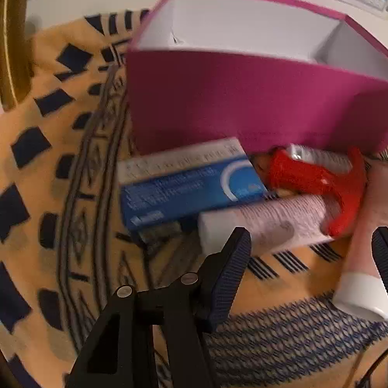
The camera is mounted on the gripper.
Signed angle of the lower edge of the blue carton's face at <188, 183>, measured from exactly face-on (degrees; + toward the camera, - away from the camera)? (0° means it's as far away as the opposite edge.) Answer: 36
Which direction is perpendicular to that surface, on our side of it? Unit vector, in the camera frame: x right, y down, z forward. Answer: x=-0.03, y=-0.55, z=-0.83
